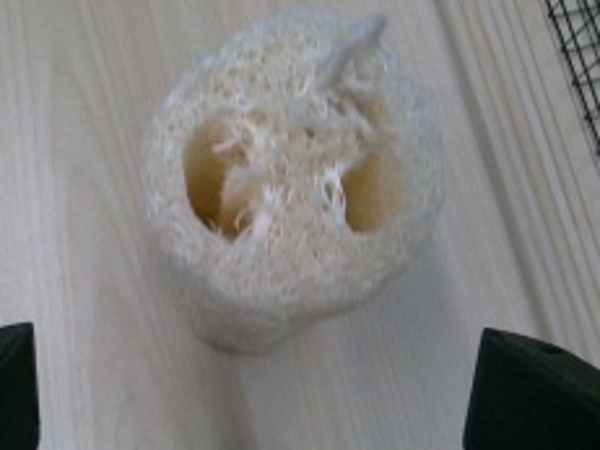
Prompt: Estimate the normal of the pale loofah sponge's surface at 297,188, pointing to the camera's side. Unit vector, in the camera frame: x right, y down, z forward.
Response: [0.13, -0.12, -0.99]

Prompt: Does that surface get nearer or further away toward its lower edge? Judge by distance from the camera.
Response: Nearer.

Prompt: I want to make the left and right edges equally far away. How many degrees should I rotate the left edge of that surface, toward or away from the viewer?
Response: Turn it 7° away from the viewer.

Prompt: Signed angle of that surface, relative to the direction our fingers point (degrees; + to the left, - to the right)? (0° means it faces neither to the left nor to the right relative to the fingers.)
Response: 4

